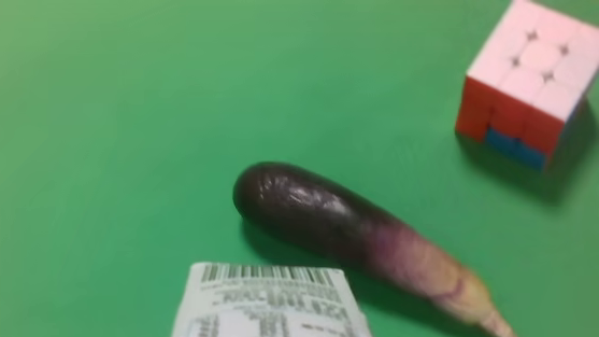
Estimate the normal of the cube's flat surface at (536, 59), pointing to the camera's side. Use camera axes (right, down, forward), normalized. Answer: [-0.15, -0.34, -0.93]
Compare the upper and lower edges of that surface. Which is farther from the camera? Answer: upper
